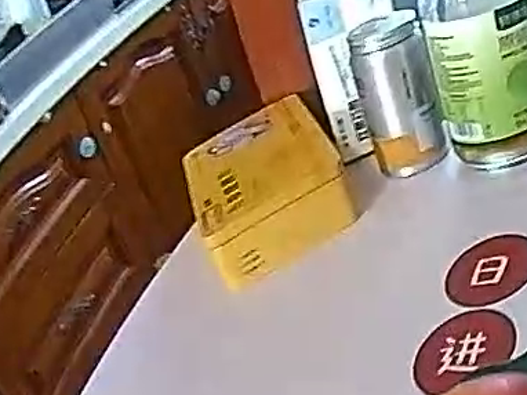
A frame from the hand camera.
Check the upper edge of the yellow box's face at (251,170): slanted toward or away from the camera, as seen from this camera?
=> away
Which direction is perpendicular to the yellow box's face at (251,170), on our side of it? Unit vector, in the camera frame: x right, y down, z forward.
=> [-0.41, -0.82, -0.41]
